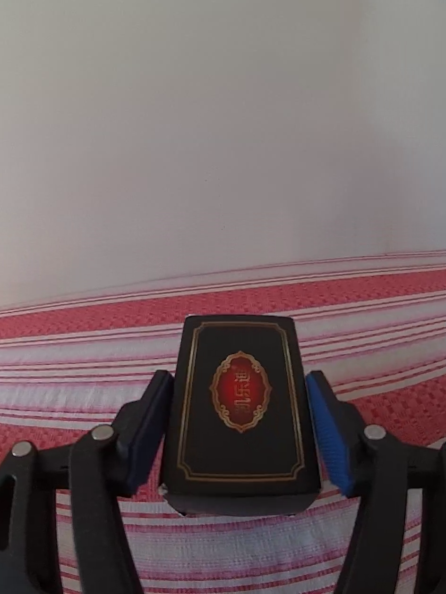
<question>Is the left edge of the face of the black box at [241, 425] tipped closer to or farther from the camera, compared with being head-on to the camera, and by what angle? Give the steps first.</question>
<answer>Normal (right, down, forward): (0.02, -0.77, -0.64)
Result: 4 degrees closer to the camera</answer>
